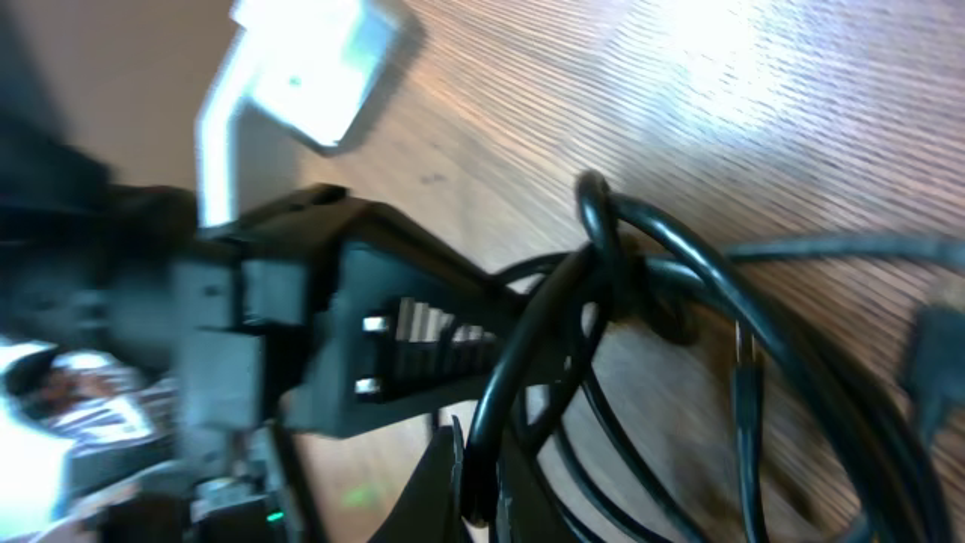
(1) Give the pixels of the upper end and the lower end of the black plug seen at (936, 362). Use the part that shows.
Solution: (948, 279) and (925, 445)
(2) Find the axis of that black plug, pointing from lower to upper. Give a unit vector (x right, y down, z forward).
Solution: x=0.10, y=-0.99, z=-0.04
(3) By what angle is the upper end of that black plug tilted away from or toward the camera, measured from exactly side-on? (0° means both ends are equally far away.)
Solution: 6 degrees toward
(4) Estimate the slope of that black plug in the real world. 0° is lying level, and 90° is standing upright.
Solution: 1 degree
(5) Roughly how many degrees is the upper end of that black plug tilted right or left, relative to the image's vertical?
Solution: 8 degrees right
